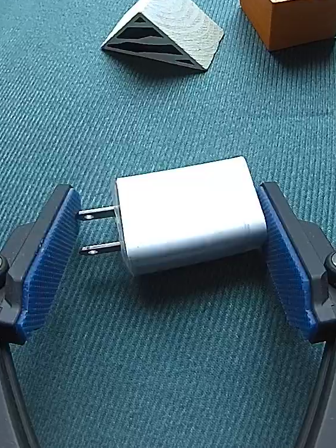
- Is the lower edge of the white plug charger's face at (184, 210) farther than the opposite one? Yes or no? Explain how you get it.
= Normal (right, down, forward): [-0.02, -0.34, -0.94]
Result: no
